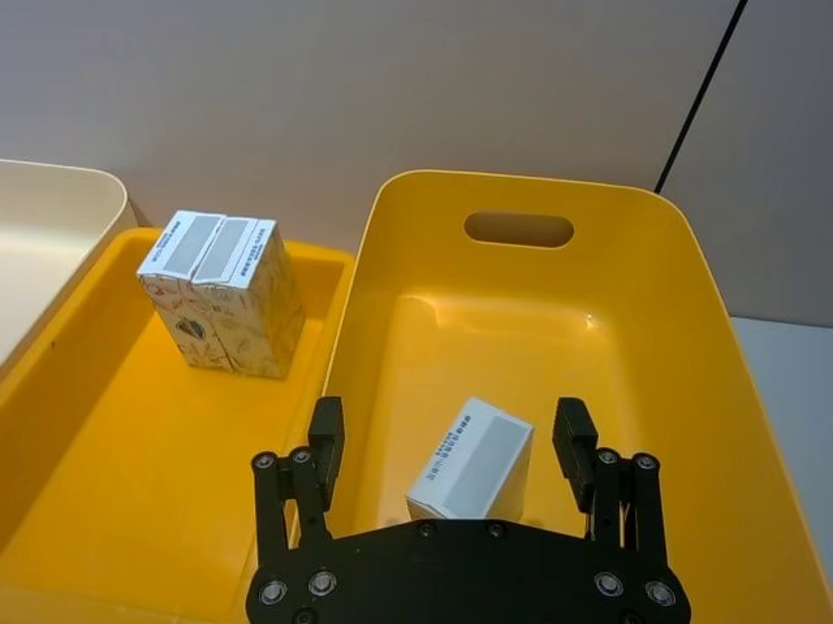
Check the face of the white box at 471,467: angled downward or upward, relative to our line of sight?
Up

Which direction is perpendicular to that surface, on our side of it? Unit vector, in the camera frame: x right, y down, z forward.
x=-0.02, y=-0.65, z=-0.76

